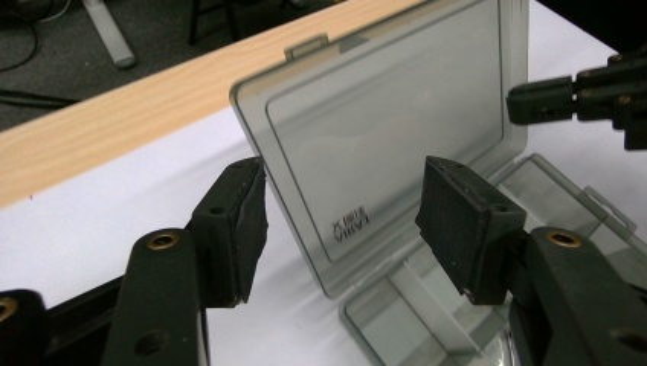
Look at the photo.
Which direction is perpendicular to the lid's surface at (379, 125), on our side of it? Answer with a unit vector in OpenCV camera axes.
x=0.53, y=0.30, z=-0.79
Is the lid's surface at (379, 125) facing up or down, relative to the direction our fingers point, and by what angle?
3° down
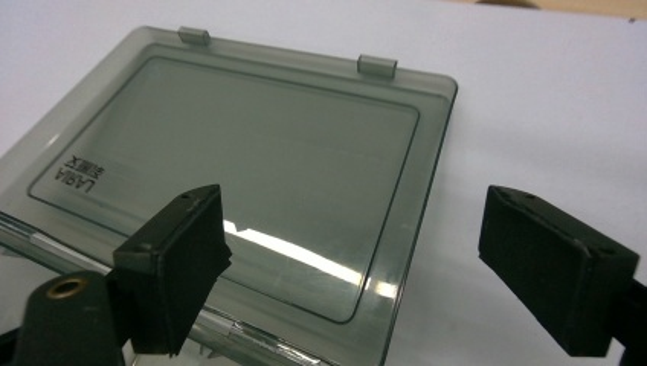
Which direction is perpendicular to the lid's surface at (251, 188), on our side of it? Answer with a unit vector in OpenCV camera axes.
x=-0.17, y=-0.37, z=-0.91
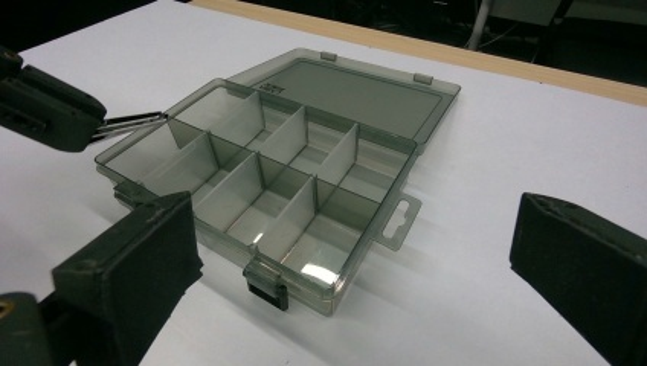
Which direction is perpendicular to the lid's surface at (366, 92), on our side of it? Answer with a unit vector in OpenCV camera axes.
x=-0.03, y=-0.67, z=-0.74
